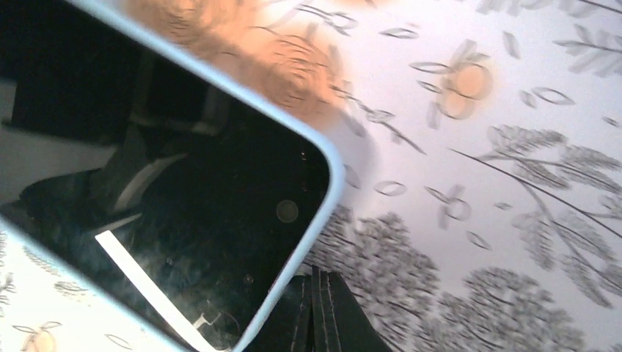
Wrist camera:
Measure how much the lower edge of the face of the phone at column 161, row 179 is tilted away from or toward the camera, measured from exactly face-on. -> away from the camera by 5°
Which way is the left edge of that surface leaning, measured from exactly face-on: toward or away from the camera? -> away from the camera
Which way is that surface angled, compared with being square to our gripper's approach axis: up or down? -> up
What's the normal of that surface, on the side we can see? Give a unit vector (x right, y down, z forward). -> x=-0.14, y=0.07, z=-0.99
